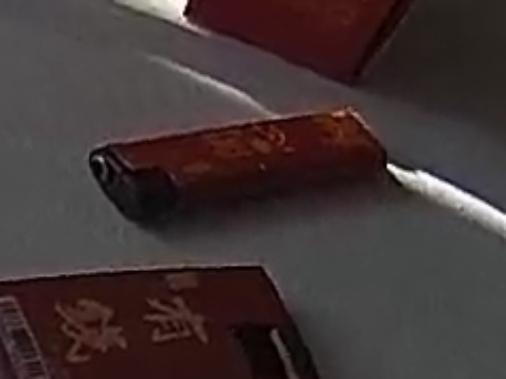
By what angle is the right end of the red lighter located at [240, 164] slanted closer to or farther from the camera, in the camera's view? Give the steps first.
Ends: right [384, 144]; left [97, 192]
Axis, left to right (right, down, forward): x=0.77, y=-0.20, z=0.61
Result: 38° farther
